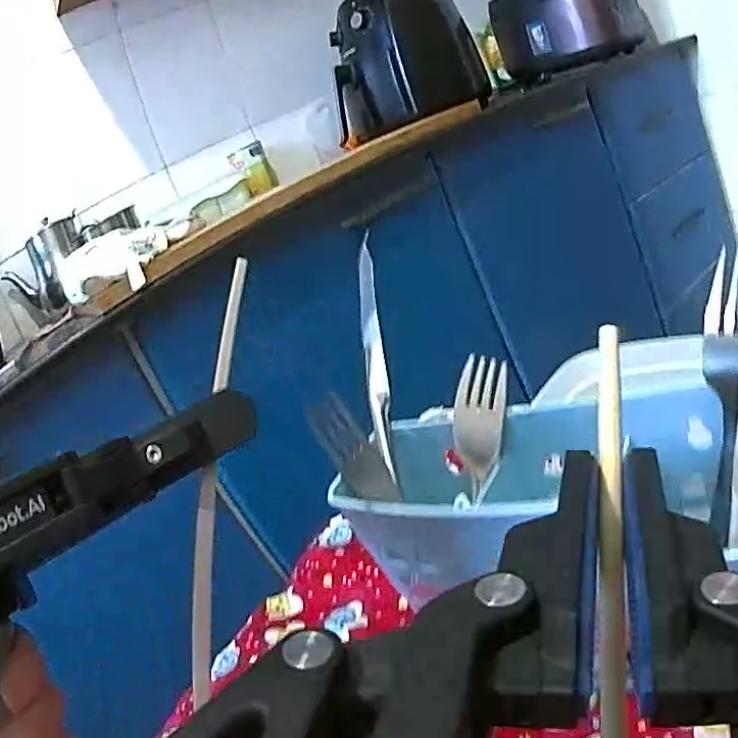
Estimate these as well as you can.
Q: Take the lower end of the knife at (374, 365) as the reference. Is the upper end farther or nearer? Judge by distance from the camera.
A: farther
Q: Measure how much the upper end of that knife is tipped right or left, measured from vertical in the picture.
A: left by 6°
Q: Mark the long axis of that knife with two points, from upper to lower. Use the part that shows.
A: (363, 232) and (393, 497)
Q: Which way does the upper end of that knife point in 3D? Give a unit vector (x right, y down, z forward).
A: [-0.10, -0.90, 0.42]
